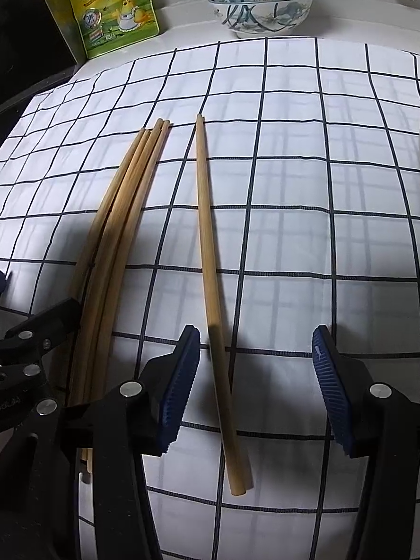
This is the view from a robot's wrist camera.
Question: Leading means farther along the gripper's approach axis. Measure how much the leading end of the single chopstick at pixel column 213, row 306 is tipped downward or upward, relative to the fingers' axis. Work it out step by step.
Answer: Ends: upper column 200, row 113; lower column 239, row 495
Axis, lower to upper (right, down, forward): x=-0.08, y=-0.93, z=0.37
Fingers: x=0.15, y=-0.30, z=0.94
Result: Upward by 52 degrees

